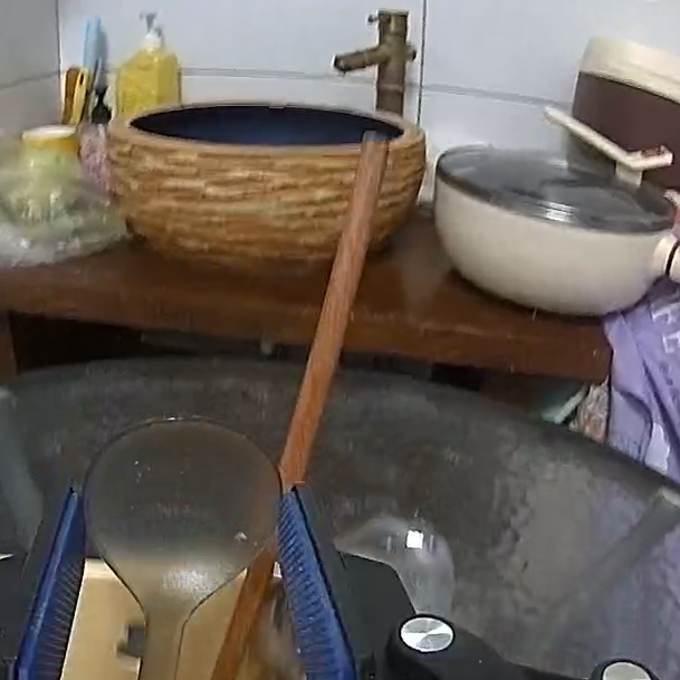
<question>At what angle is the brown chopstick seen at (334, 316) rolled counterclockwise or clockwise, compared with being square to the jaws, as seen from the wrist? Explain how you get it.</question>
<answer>Ends: upper (378, 141); lower (284, 489)
Axis, lower to upper (right, down, forward): [0.27, -0.96, 0.04]
Fingers: [-0.23, -0.27, 0.93]
Result: 16 deg CW.</answer>
